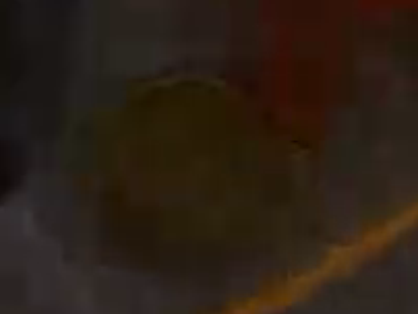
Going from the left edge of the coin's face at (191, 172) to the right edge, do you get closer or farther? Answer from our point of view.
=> Farther
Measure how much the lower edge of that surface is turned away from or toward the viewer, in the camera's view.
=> 9 degrees away
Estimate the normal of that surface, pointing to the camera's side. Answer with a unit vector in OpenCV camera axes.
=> [0.15, 0.15, -0.98]
